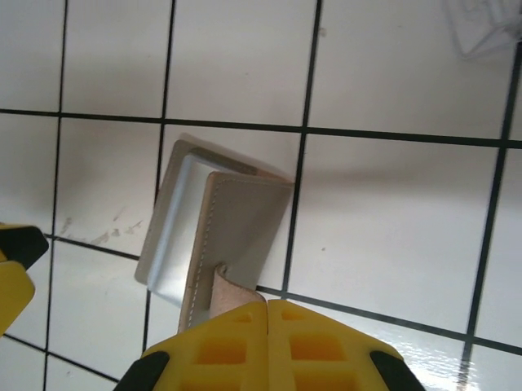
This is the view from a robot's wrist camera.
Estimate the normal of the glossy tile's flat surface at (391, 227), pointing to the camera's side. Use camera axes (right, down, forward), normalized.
[-0.34, 0.04, -0.94]

